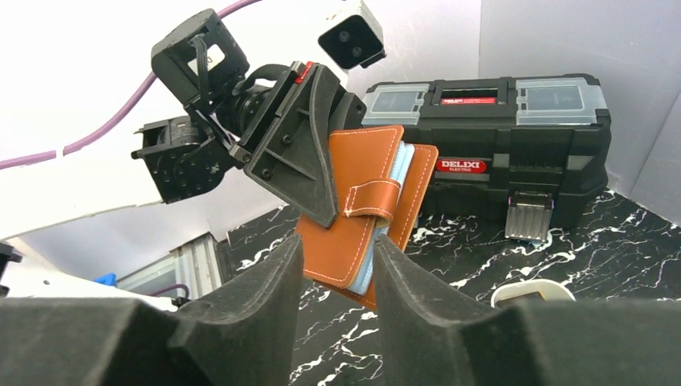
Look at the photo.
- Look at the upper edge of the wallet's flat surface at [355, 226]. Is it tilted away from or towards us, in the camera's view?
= away from us
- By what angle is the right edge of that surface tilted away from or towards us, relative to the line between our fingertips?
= towards us by 41°
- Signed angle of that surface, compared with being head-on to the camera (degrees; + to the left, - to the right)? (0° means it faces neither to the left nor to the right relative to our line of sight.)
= 41
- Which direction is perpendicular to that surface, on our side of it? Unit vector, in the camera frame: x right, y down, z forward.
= (-0.65, -0.39, -0.65)
